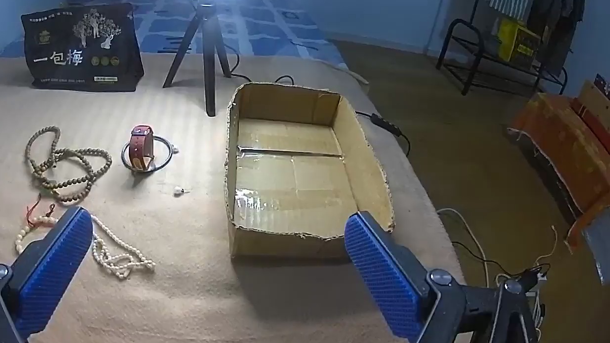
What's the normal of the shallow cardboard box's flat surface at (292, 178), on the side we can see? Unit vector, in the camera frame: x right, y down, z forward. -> x=0.24, y=-0.69, z=-0.68
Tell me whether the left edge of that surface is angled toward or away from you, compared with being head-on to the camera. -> Toward me
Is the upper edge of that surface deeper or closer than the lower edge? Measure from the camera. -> Deeper
